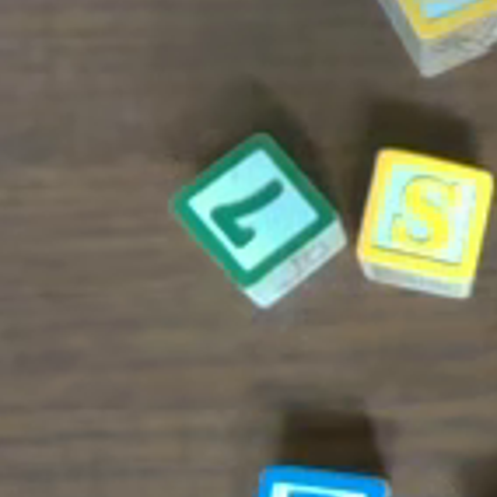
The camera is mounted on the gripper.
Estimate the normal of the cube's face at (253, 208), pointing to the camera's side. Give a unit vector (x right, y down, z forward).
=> (-0.17, -0.19, -0.97)
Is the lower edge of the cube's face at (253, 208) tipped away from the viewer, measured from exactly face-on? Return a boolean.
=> false
